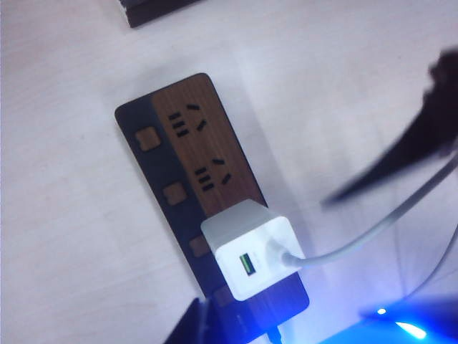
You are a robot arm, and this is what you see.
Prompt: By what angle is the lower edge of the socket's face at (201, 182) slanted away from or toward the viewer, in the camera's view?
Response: Away by 6°.

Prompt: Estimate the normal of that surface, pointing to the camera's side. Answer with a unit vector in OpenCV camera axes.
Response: [0.18, 0.07, -0.98]

